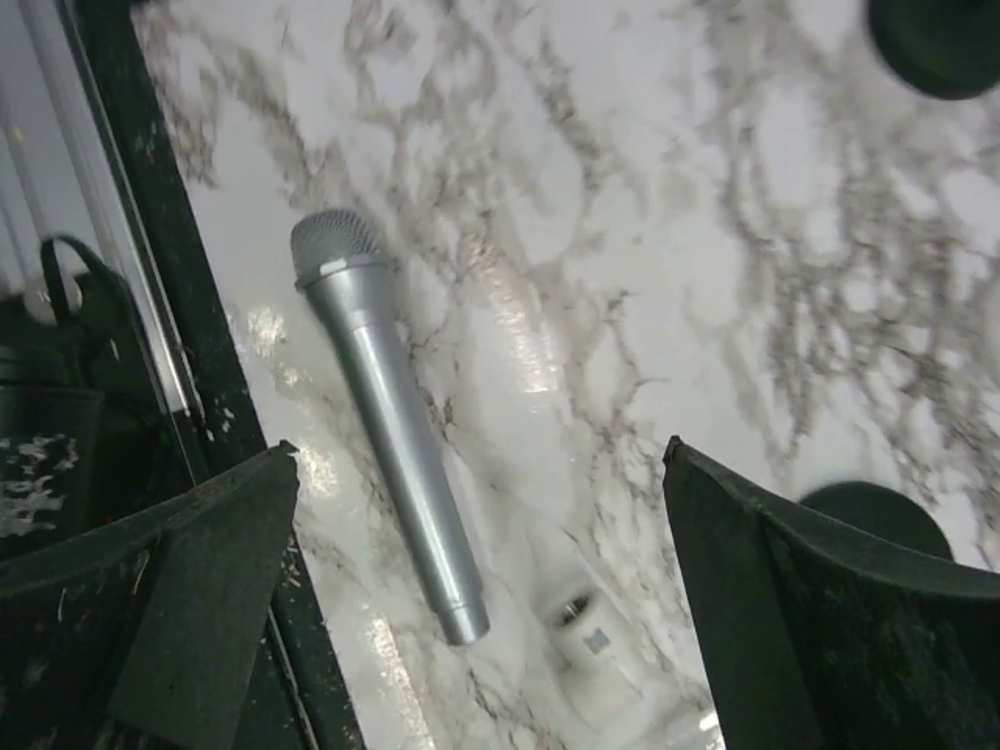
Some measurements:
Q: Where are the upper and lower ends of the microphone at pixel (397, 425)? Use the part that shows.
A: (320, 212) and (475, 640)
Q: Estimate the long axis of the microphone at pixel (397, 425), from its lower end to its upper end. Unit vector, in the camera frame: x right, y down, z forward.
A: (-0.33, -0.94, -0.05)
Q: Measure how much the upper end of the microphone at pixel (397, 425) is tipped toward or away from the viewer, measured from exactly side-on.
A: 4° toward.
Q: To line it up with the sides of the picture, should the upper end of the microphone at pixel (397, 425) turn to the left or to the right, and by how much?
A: Turn it 20° right.
